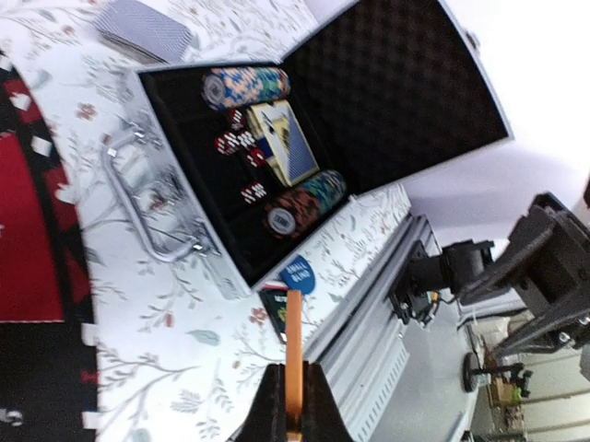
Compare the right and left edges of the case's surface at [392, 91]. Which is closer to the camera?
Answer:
right
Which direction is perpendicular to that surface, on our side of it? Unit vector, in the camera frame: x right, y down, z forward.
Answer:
[-0.60, 0.41, -0.69]
